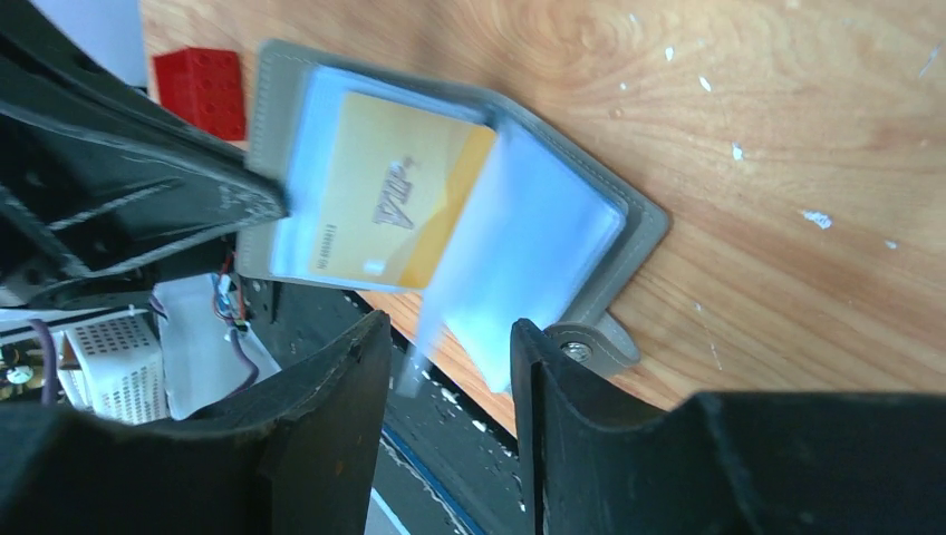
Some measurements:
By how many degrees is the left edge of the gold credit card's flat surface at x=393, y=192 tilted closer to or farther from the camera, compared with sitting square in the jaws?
11 degrees closer.
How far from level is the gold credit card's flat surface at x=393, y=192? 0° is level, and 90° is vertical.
61 degrees.
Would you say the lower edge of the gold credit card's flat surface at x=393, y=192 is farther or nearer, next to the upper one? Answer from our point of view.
Farther.
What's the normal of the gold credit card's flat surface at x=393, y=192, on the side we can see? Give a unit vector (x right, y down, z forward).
x=0.19, y=0.68, z=-0.70
